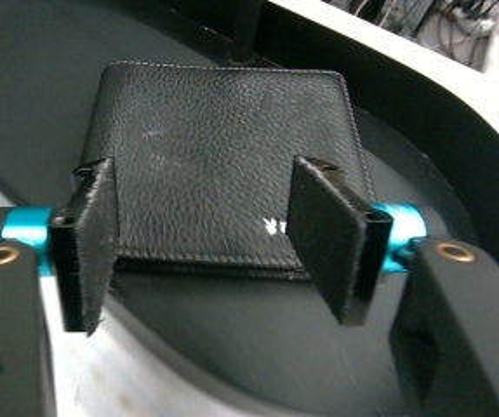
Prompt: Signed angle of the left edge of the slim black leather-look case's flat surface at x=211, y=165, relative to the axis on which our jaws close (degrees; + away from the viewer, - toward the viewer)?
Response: -1

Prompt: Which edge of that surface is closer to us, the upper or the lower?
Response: the lower edge

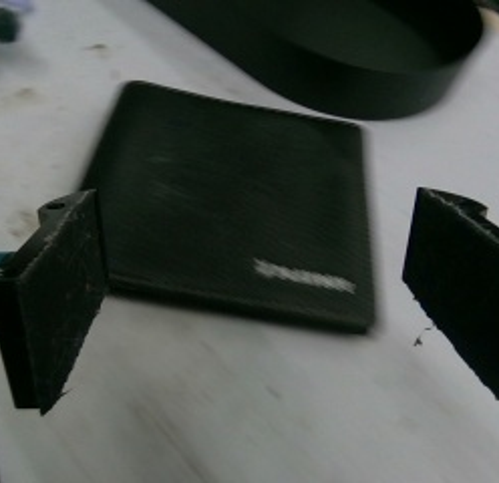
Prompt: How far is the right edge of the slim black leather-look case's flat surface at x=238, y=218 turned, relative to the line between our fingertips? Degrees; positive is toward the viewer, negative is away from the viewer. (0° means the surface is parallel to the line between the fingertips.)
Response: -7

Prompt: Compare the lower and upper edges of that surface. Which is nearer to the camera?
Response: the lower edge

